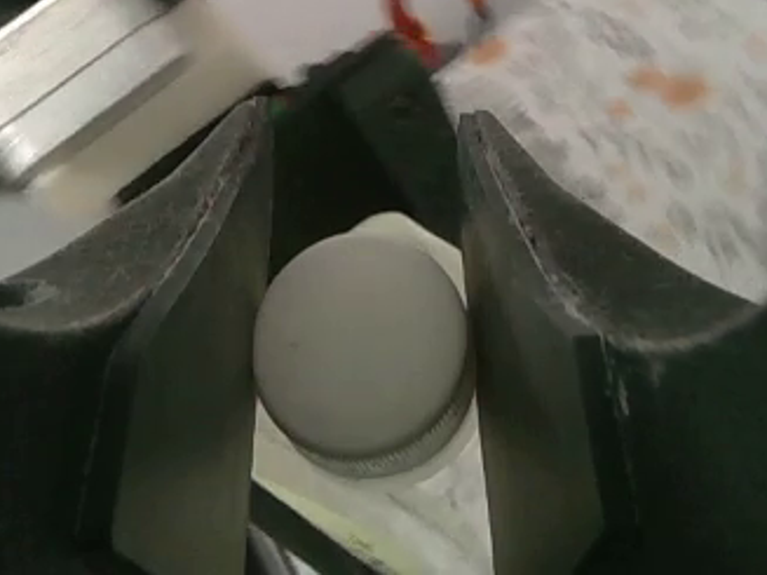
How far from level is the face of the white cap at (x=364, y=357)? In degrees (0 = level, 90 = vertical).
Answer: 37 degrees
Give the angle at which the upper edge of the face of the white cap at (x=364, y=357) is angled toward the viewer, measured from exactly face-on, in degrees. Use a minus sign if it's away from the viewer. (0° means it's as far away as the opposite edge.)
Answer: -10
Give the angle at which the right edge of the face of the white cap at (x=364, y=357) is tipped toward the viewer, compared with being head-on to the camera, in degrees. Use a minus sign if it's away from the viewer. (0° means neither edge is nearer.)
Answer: 0
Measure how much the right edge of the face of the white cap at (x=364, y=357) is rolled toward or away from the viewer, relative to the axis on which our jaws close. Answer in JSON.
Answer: {"direction": "none", "degrees": 0}
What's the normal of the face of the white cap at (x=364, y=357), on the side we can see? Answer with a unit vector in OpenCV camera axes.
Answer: (0.01, -0.24, -0.97)
